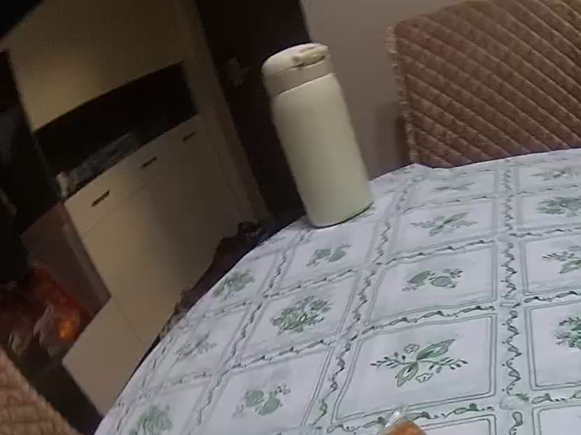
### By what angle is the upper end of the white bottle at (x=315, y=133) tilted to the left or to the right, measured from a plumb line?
Right by 3 deg

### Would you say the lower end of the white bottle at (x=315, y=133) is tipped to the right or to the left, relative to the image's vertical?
Right

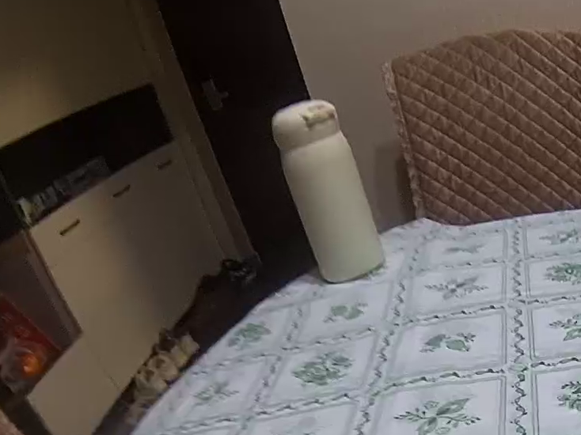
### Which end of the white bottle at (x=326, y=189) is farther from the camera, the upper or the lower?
Lower

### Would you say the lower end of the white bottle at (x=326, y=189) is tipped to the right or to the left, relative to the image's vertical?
Right

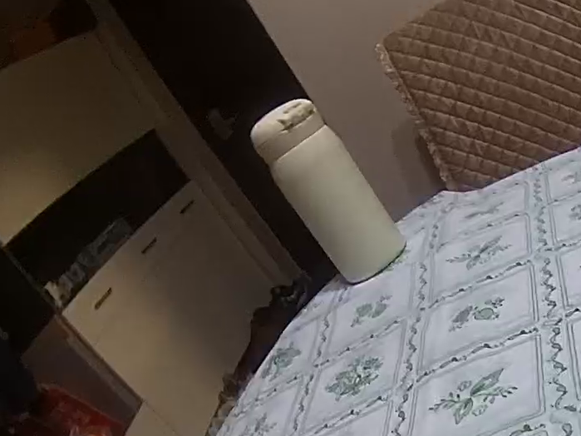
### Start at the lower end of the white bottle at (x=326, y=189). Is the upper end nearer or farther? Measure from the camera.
Nearer

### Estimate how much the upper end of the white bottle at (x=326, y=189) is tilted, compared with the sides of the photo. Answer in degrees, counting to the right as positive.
-33

